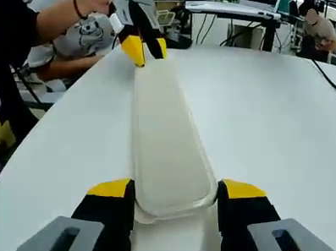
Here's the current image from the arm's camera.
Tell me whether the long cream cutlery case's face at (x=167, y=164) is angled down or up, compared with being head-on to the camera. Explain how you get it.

Normal (right, down, forward): (-0.07, -0.70, -0.71)
Result: Up

